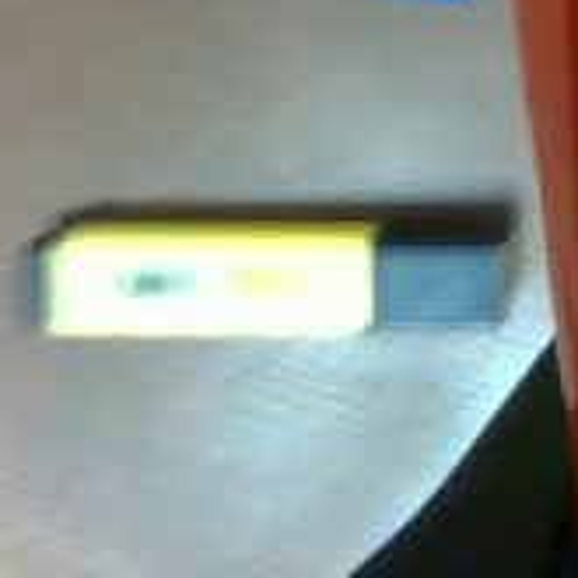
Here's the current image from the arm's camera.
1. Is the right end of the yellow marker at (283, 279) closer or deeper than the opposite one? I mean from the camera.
closer
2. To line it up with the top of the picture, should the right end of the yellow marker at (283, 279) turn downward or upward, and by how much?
0 deg
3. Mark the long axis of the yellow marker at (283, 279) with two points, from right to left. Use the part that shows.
(504, 279) and (32, 280)
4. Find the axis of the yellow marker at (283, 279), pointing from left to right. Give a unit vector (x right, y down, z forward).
[0.95, 0.05, -0.31]
